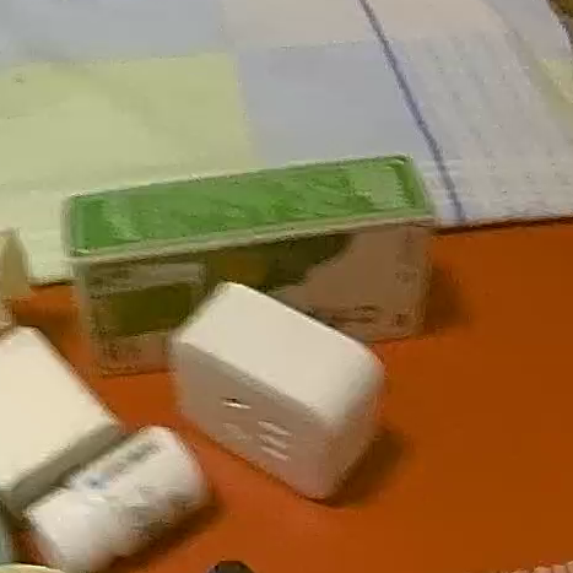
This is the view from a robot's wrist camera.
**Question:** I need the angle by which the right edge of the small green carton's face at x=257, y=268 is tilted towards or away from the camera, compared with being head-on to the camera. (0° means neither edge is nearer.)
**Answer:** 13 deg away

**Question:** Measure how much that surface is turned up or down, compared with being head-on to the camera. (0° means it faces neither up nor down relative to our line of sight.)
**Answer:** 42 deg down

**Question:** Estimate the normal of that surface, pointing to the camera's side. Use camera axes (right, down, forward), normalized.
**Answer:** (0.19, 0.68, -0.71)

